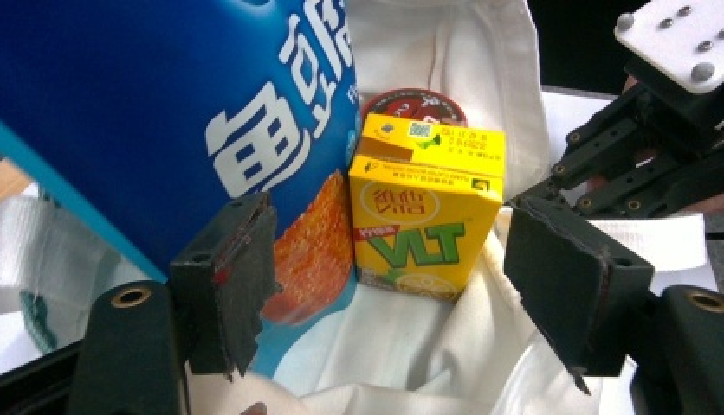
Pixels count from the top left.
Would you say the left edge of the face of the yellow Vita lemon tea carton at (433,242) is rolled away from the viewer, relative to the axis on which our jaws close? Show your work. Normal (right, down, forward): x=-0.23, y=0.78, z=-0.59
Line between the fingertips: x=1.00, y=0.00, z=0.01
Result: yep
